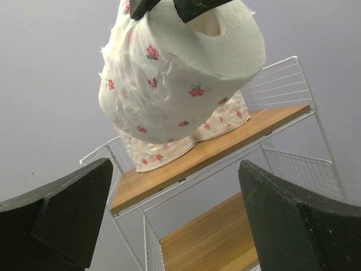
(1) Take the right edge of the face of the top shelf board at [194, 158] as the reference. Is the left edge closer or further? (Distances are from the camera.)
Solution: further
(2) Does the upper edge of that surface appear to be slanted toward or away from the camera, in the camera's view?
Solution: away
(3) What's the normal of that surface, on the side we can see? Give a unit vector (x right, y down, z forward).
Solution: (-0.43, -0.89, -0.14)
